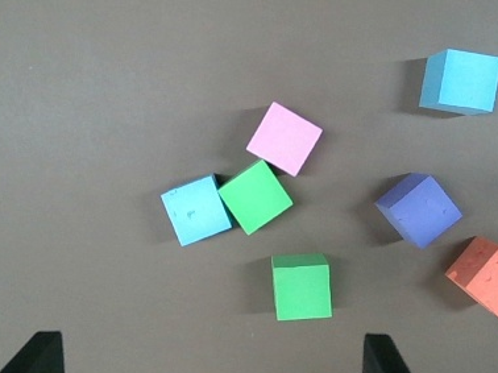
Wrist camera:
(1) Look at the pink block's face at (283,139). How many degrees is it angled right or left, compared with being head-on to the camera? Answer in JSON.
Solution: {"direction": "right", "degrees": 5}
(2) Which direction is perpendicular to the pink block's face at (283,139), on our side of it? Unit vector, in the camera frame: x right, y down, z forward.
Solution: x=0.03, y=0.08, z=-1.00
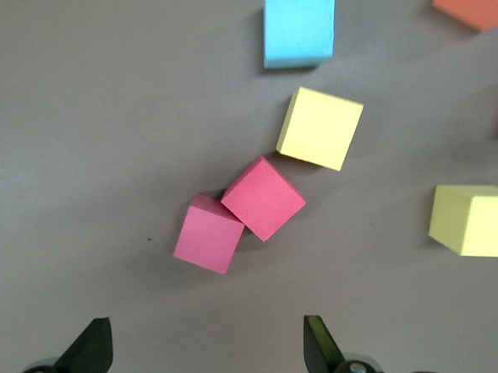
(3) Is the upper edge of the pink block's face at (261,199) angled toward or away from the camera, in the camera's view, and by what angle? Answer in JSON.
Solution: {"direction": "toward", "degrees": 13}
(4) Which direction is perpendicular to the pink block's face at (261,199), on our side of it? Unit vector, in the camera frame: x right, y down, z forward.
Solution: x=0.00, y=0.19, z=-0.98
